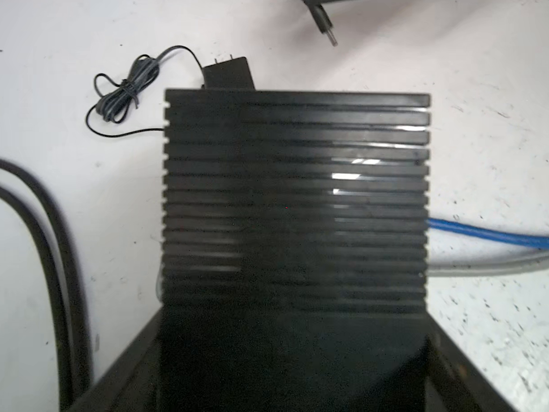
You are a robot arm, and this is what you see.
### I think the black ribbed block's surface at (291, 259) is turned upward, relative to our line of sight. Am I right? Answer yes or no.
no

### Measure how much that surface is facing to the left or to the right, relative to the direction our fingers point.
2 degrees left

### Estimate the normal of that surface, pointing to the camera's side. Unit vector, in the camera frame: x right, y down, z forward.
(-0.07, 0.19, -0.98)

